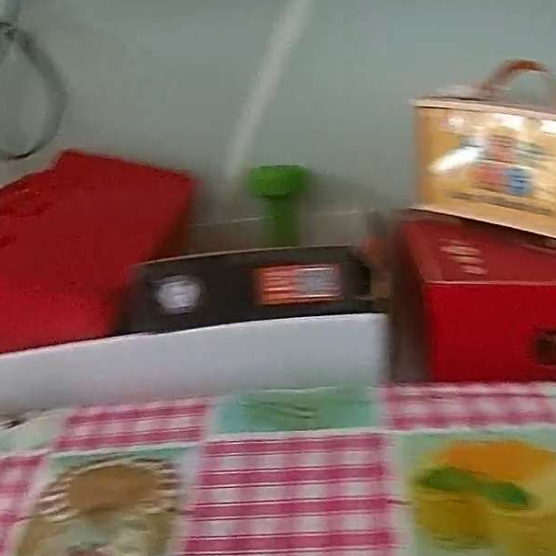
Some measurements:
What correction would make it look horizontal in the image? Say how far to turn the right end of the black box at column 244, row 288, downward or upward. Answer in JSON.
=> {"turn": "down", "degrees": 6}
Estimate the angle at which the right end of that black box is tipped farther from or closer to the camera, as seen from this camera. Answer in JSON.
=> {"direction": "closer", "degrees": 4}
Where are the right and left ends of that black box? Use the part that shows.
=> column 376, row 277 and column 113, row 306
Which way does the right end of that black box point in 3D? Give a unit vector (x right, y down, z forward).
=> (1.00, -0.09, 0.00)
